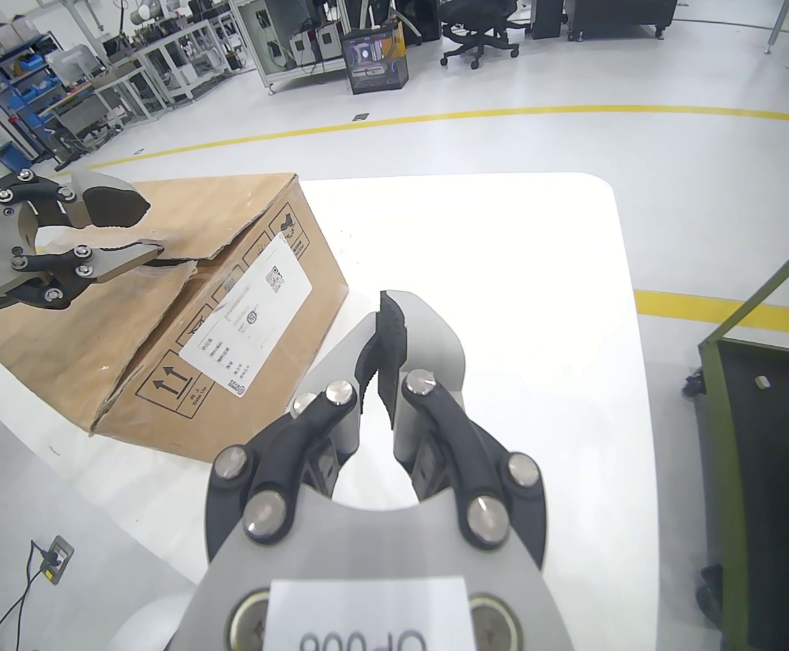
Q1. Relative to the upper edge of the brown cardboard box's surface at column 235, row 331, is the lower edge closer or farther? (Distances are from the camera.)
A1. farther

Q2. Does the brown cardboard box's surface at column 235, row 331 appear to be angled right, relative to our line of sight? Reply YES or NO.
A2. YES

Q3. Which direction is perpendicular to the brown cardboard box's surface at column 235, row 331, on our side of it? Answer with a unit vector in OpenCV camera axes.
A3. (0.91, 0.18, -0.37)

